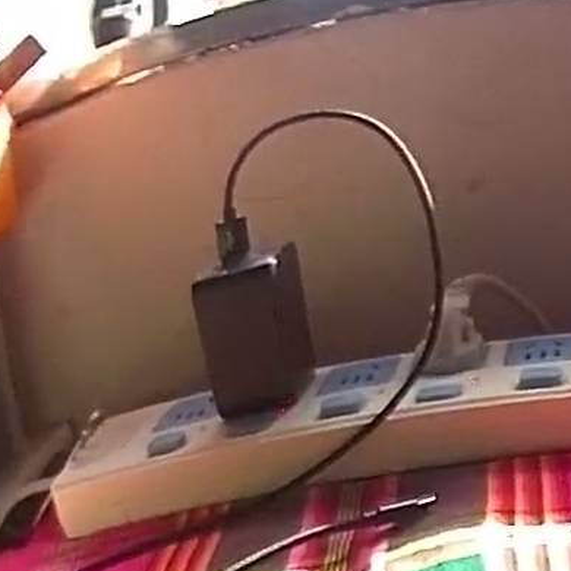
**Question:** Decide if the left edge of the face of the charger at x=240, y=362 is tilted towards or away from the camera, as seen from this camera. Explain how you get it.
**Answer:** Normal (right, down, forward): [-0.20, 0.29, -0.93]
Result: away from the camera

